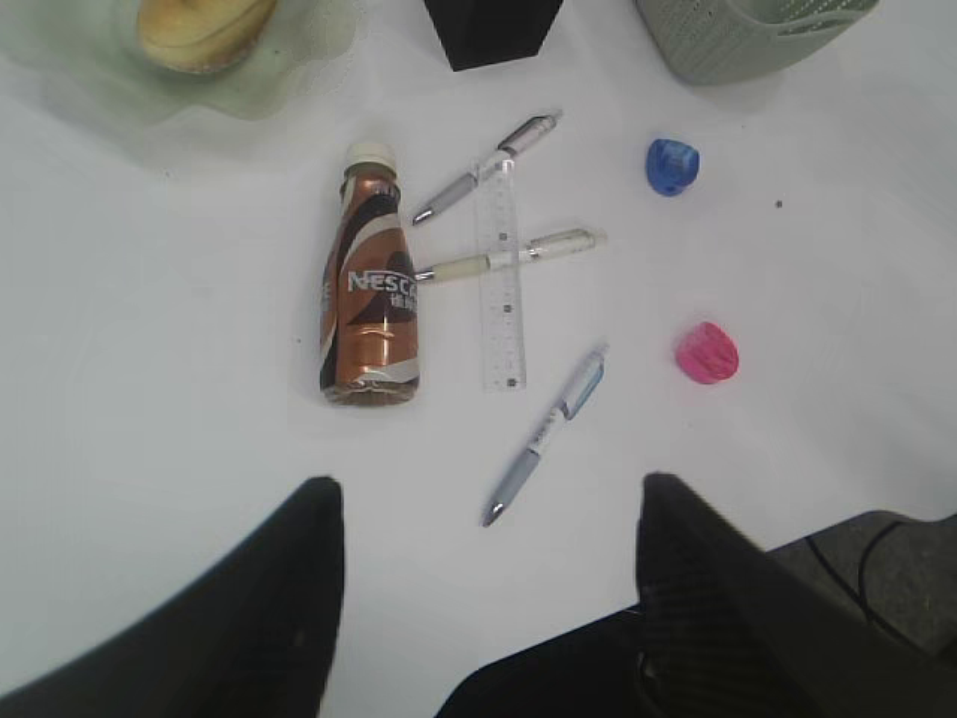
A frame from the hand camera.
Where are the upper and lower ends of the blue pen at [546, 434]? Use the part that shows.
[608, 346] and [483, 524]
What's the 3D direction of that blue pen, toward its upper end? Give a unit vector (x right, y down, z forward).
(0.58, -0.73, 0.36)
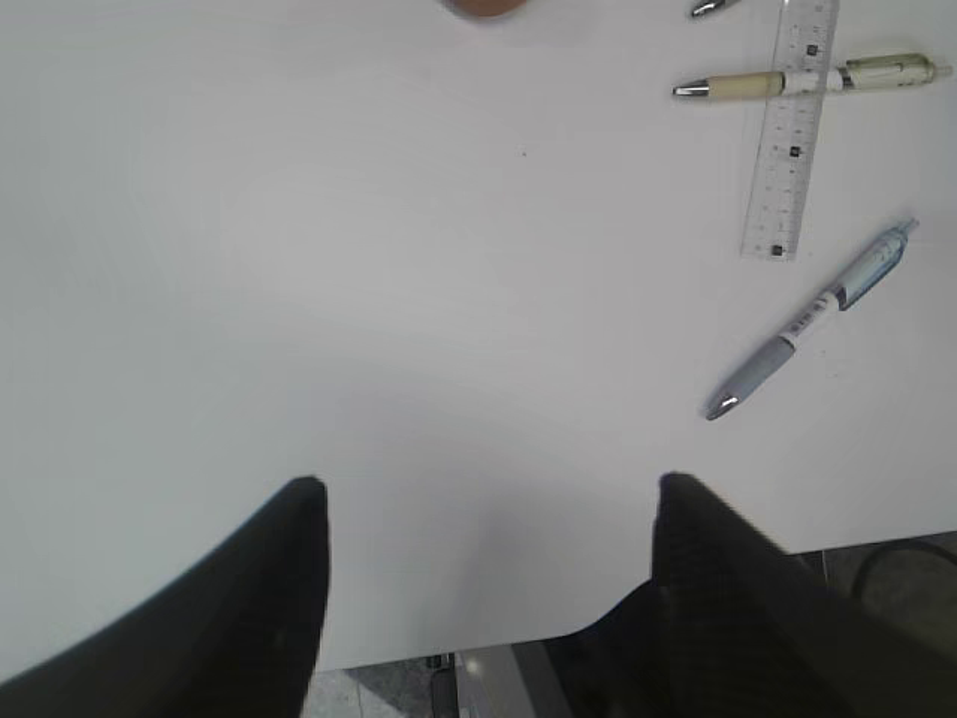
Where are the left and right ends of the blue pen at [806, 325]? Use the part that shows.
[705, 416] and [919, 223]
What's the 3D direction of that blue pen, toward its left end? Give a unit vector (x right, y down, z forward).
(-0.75, 0.66, -0.05)
